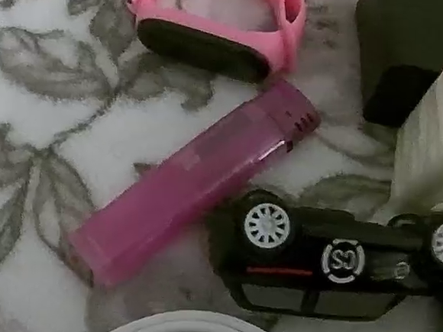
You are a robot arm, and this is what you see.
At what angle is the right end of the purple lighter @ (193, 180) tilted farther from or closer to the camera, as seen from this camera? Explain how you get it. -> Ends: right (303, 94); left (86, 269)
Axis, left to right (right, down, forward): x=0.75, y=-0.61, z=0.26
Result: Farther by 12 deg
